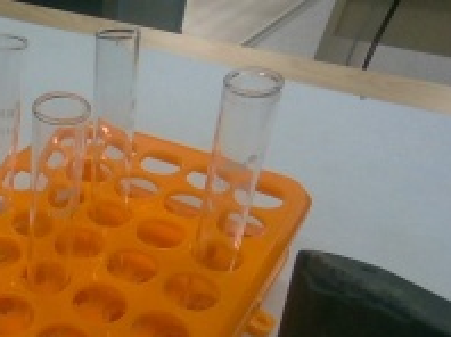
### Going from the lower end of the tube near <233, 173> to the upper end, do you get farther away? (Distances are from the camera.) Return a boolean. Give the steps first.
Ends: upper <255, 69>; lower <213, 269>
Axis, lower to upper (right, down, forward): [0.11, -0.78, -0.61]
Result: false

